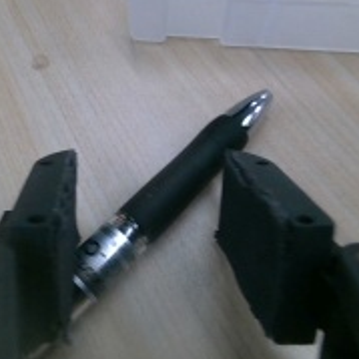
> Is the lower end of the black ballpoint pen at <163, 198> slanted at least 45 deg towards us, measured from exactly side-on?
no
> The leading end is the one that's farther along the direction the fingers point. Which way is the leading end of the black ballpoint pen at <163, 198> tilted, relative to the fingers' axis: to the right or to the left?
right
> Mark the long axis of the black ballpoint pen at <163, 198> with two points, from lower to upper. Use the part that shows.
<58, 303> and <269, 90>
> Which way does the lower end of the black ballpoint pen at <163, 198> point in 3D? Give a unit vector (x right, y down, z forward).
x=-0.65, y=0.66, z=-0.39
